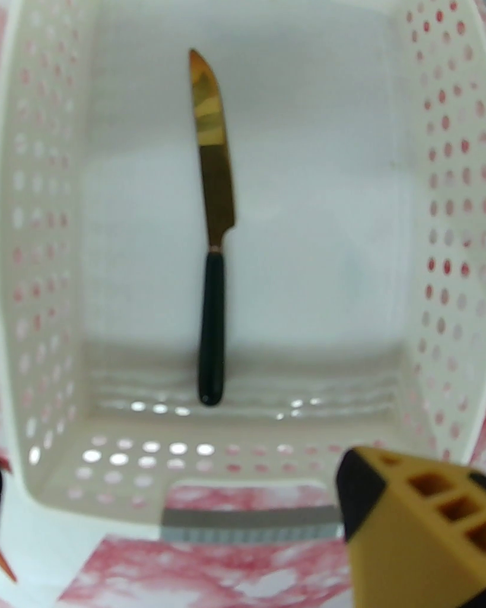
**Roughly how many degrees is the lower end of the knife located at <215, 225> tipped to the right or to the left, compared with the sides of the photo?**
1° right

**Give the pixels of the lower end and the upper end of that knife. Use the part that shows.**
<214, 405> and <209, 49>

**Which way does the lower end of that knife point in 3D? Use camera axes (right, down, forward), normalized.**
x=-0.01, y=0.99, z=0.11

